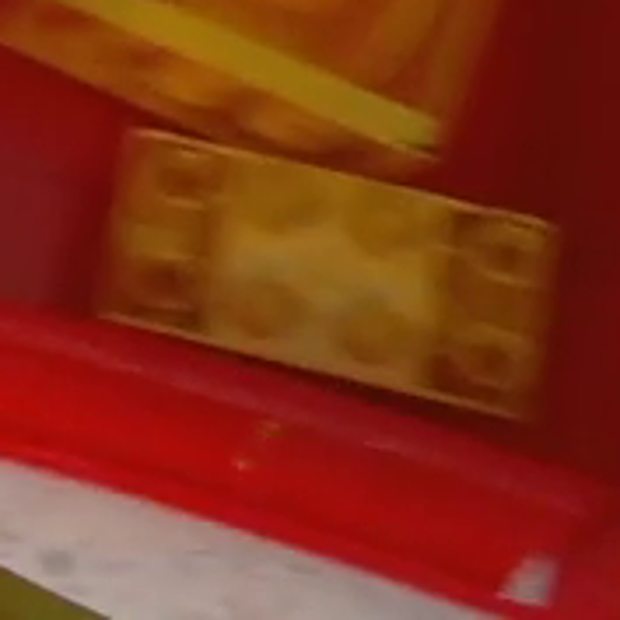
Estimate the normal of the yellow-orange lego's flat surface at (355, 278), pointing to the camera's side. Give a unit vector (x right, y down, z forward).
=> (0.31, -0.06, -0.95)
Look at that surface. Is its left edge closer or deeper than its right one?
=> Closer.
